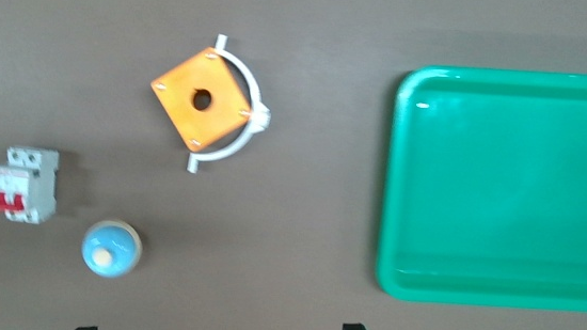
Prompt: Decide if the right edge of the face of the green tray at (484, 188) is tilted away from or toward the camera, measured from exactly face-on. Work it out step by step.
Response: Normal (right, down, forward): (0.10, 0.12, -0.99)
Result: away

